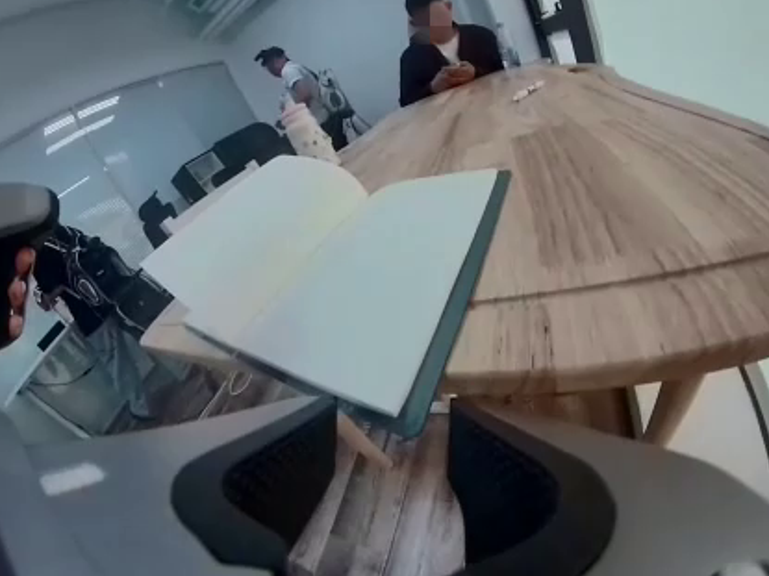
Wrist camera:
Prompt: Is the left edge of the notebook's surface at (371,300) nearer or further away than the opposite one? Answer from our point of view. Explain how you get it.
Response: Normal (right, down, forward): [-0.40, -0.69, -0.60]
Result: Further away.

